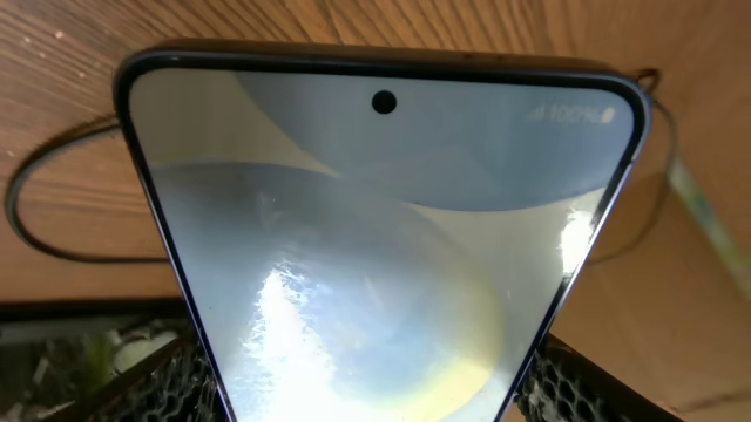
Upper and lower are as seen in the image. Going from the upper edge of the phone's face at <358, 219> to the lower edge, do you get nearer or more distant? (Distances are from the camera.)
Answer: more distant
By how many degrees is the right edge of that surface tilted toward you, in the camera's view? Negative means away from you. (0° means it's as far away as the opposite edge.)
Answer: 4
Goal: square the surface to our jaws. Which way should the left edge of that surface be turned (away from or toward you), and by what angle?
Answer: 0°
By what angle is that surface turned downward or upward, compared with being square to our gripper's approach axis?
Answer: 6° down
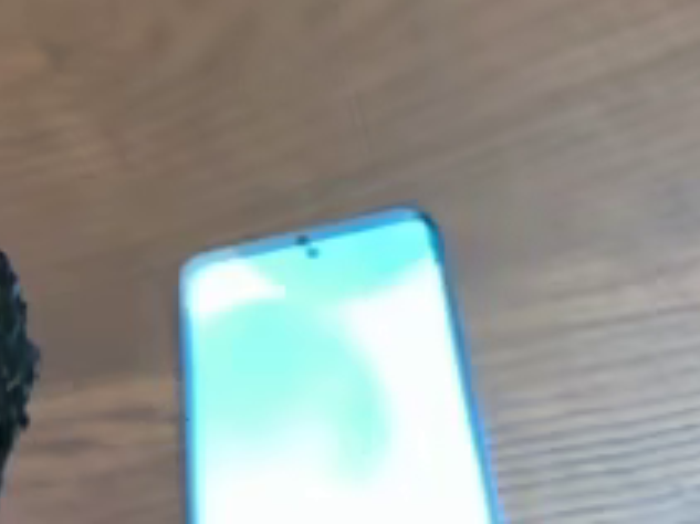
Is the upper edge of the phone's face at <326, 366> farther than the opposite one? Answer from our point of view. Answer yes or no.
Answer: yes
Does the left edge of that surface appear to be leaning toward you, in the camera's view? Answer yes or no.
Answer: no
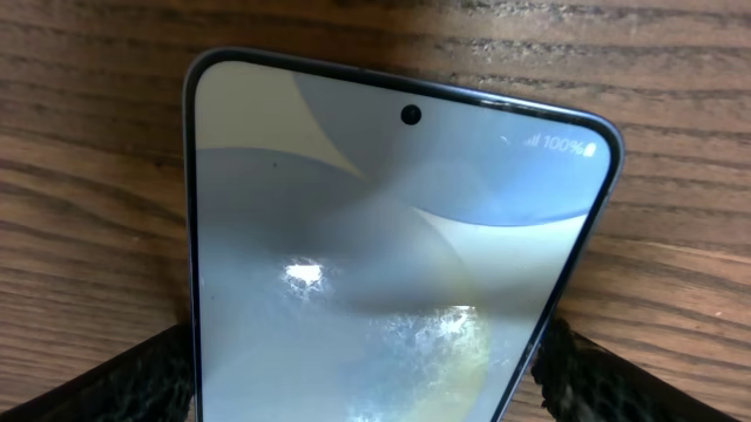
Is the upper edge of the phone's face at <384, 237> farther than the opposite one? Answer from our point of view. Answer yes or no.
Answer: no
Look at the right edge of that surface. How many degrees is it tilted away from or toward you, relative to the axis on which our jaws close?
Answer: 1° toward
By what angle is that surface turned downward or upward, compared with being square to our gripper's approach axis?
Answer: 2° up
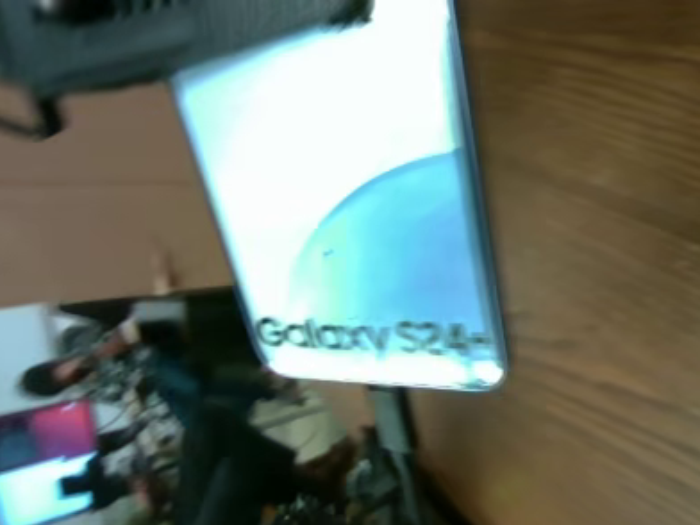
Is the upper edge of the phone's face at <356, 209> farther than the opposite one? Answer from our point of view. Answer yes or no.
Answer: no
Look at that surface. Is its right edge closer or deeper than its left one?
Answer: closer
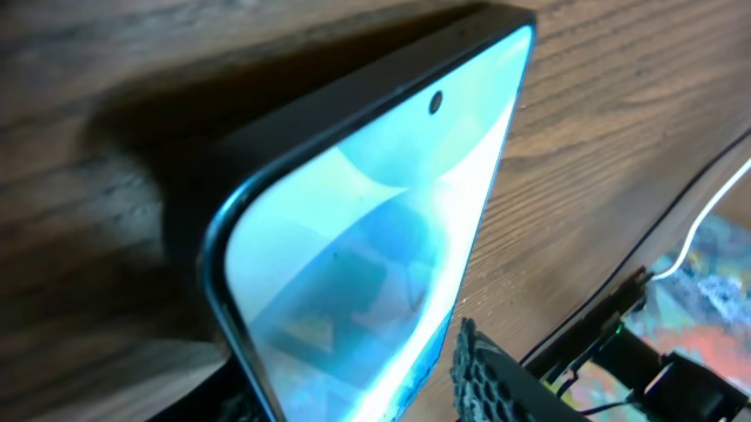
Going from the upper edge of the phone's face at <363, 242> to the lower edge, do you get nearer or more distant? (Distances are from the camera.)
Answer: more distant
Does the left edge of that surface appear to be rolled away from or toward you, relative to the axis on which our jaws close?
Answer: toward
